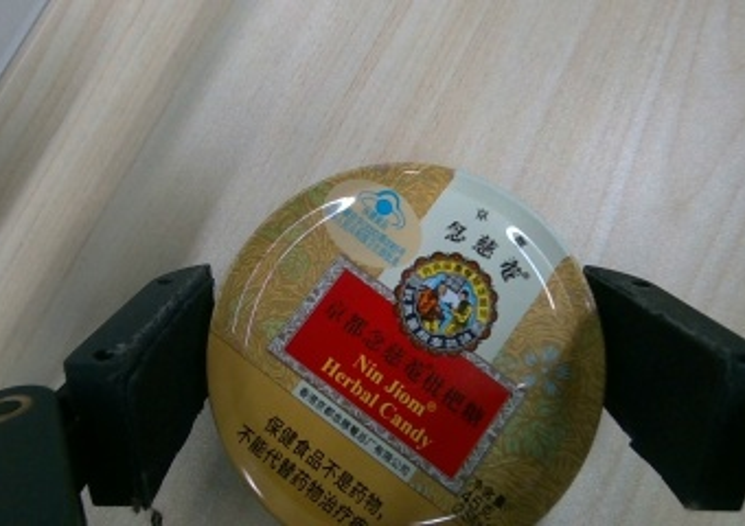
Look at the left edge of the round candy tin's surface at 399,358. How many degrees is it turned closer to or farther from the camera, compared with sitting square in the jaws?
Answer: 1 degree closer.
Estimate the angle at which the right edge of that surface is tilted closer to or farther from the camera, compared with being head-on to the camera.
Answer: 7 degrees farther.
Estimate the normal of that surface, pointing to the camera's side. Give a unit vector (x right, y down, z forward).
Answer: x=0.06, y=-0.14, z=-0.99
